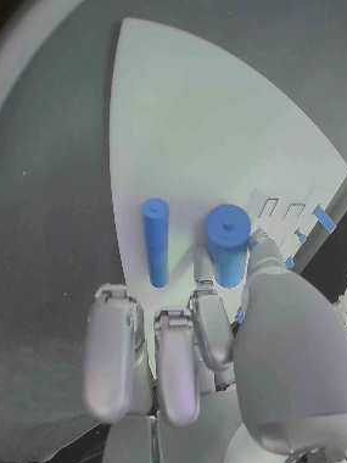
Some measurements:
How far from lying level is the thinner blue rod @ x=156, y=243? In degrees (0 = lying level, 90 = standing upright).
0°
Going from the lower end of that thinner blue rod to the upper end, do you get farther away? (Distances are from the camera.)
nope
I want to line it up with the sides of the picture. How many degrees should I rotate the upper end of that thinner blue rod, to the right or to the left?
turn it 4° right
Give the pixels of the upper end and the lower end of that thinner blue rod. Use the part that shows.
x=154, y=198 and x=160, y=287
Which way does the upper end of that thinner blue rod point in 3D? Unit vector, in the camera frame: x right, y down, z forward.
(0.02, -0.76, -0.65)
